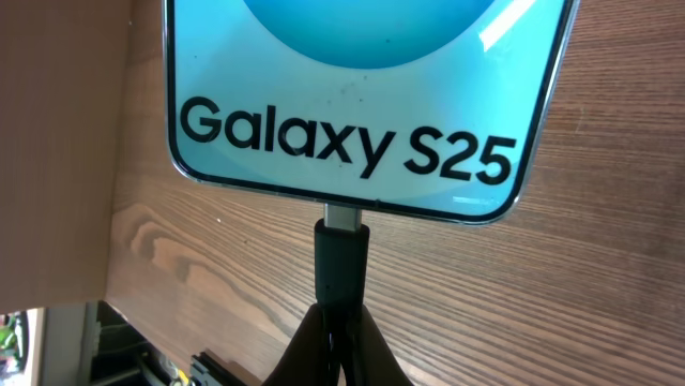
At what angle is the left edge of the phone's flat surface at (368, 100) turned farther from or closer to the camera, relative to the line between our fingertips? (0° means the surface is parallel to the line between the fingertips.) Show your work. Normal (right, down, forward): (-0.16, 0.29, -0.95)
Line between the fingertips: (1.00, 0.01, 0.00)
Result: farther by 9 deg
